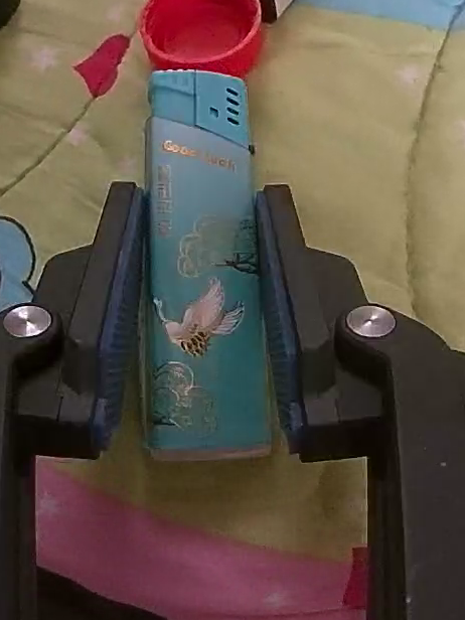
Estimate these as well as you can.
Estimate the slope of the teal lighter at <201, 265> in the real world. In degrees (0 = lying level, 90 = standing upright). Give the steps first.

Ends: upper <190, 69>; lower <212, 458>
Axis, lower to upper (right, down, forward): (-0.07, -0.97, 0.22)
Up: (-0.09, -0.27, -0.96)
Result: 3 degrees

